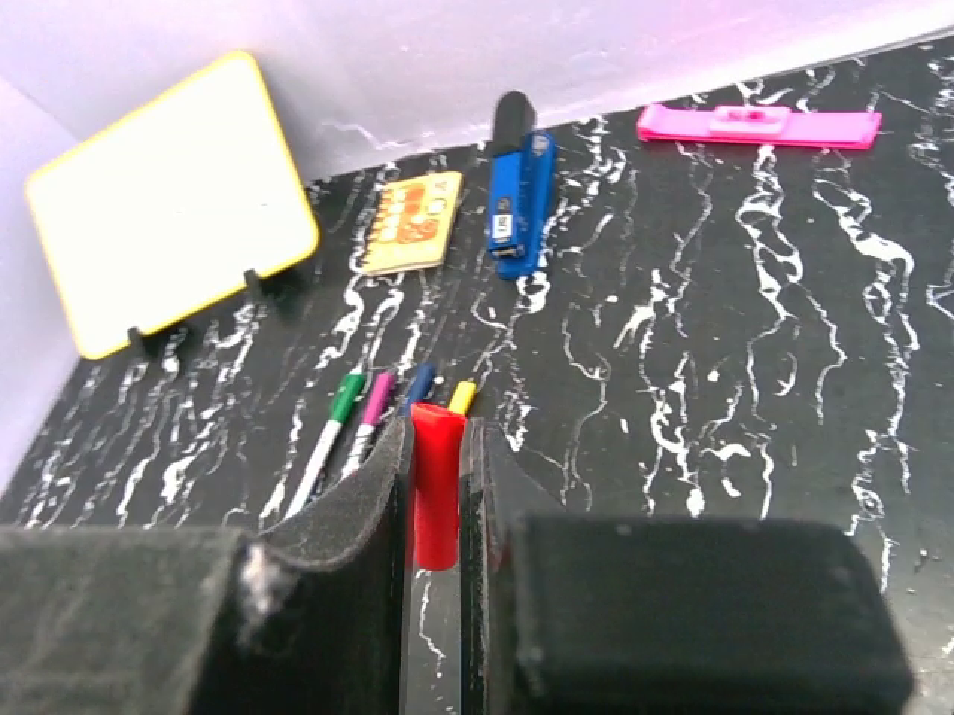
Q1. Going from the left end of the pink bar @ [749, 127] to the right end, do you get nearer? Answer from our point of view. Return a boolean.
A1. True

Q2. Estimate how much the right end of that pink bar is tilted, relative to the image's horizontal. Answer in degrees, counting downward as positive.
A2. 2

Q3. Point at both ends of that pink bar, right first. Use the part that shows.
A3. [877, 131] and [637, 122]

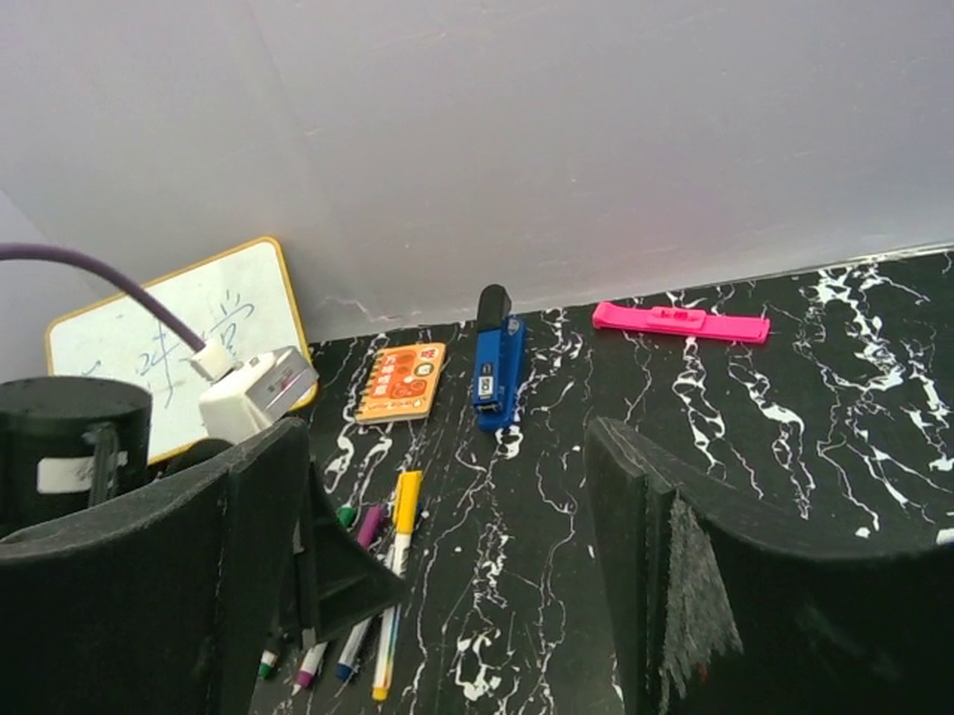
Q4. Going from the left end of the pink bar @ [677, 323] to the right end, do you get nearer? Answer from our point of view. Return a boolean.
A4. True

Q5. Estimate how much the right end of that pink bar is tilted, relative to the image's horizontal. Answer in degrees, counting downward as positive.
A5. 6

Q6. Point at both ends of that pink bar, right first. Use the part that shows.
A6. [770, 332] and [592, 314]

